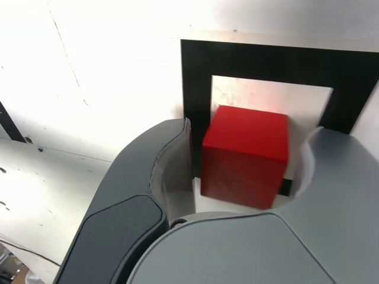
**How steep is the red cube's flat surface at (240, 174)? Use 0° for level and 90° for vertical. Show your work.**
Normal (right, down, forward): [-0.29, 0.58, -0.76]
Up: [-0.29, 0.61, -0.73]
Result: 3°

